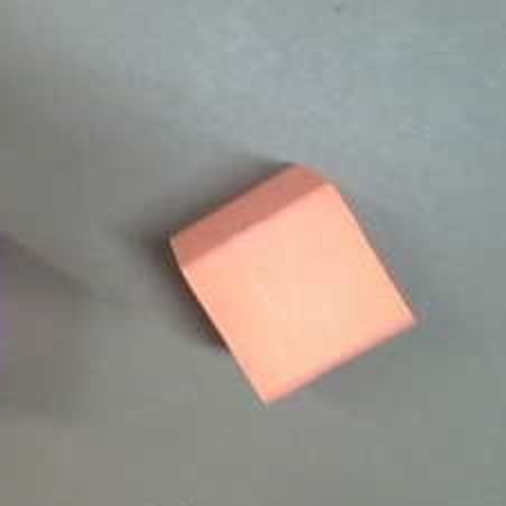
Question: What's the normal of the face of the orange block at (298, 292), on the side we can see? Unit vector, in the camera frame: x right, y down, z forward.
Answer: x=0.14, y=0.22, z=-0.97

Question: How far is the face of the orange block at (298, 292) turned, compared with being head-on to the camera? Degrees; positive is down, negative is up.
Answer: 15

